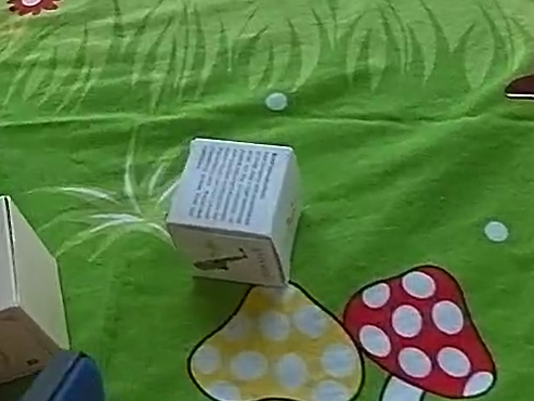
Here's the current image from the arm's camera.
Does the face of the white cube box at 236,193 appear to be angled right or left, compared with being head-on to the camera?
Left.

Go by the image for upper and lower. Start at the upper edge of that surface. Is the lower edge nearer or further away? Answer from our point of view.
Nearer.

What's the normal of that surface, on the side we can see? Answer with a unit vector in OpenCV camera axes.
(-0.14, -0.55, -0.83)

